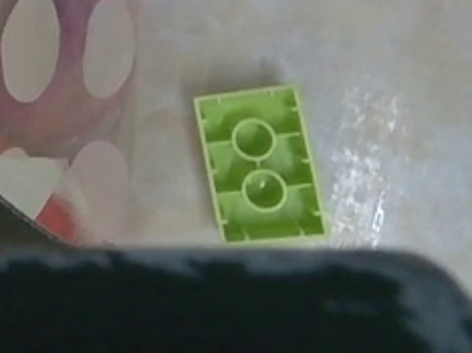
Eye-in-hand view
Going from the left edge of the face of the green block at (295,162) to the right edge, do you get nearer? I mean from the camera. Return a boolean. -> false
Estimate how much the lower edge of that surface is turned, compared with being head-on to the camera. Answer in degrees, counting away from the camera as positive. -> 1
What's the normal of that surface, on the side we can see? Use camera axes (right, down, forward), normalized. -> [0.09, 0.04, -0.99]
